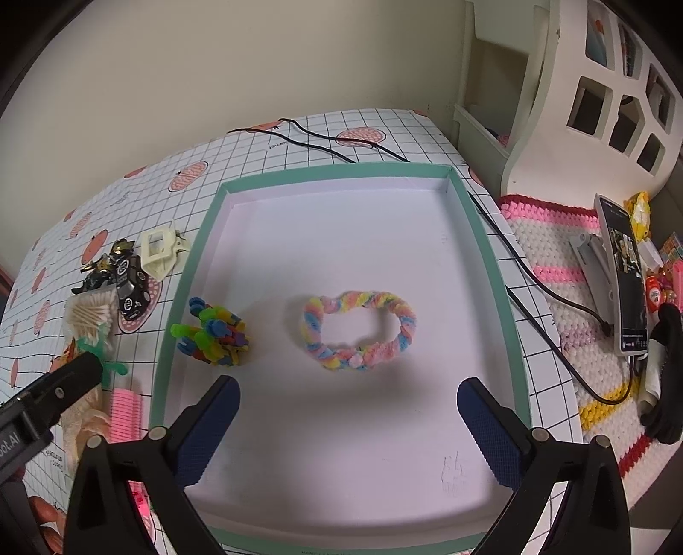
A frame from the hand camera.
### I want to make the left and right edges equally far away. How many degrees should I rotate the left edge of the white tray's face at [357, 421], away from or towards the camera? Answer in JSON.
{"turn": "towards", "degrees": 2}

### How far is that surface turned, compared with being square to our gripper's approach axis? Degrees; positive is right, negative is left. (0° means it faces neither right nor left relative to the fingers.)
-6

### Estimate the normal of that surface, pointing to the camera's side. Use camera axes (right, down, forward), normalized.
(-0.08, -0.54, -0.84)

